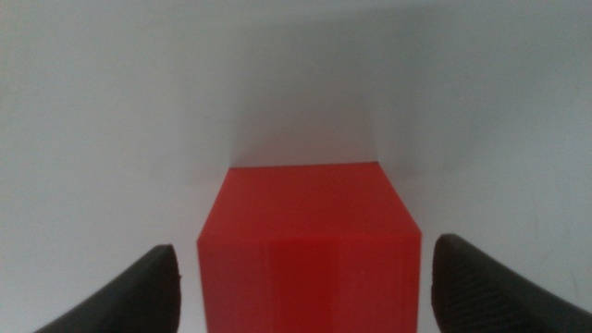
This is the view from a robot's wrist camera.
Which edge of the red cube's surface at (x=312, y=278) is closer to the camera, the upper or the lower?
the upper edge
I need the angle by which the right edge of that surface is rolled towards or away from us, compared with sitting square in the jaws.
1 degree away from us
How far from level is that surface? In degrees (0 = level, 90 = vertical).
1 degree
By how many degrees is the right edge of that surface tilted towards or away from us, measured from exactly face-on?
4 degrees away from us
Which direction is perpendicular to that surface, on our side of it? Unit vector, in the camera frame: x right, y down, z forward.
[0.02, 0.26, -0.97]
